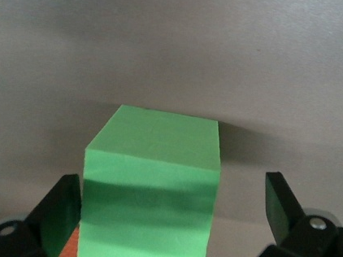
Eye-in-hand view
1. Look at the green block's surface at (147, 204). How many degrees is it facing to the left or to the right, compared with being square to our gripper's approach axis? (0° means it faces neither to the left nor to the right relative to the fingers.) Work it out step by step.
Normal (right, down, forward): x=-0.13, y=0.36, z=-0.92
Fingers: x=0.06, y=-0.31, z=0.95
Result: left by 4°
